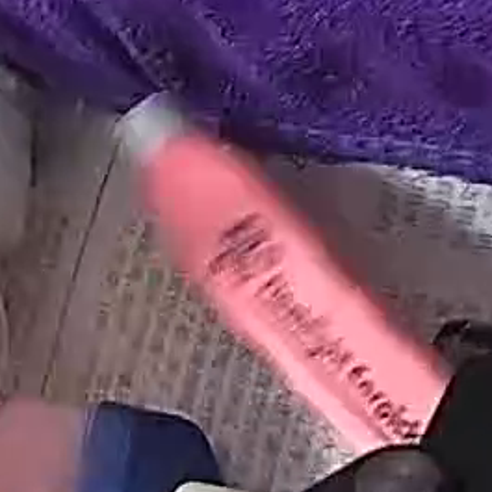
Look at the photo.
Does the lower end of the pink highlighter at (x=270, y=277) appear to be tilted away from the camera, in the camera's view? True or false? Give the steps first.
Ends: lower (x=417, y=438); upper (x=135, y=106)
Axis, upper to lower (right, down, forward): x=0.47, y=0.54, z=-0.70
Result: false
